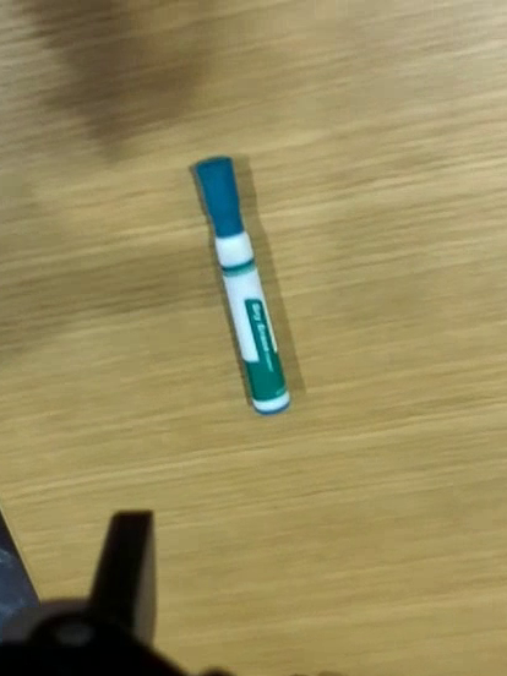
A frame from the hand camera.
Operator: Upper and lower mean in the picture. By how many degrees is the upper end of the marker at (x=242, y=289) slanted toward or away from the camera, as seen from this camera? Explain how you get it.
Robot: Ends: upper (x=208, y=158); lower (x=275, y=414)
Axis, lower to upper (right, down, forward): (-0.24, -0.89, -0.38)
Result: 20° toward
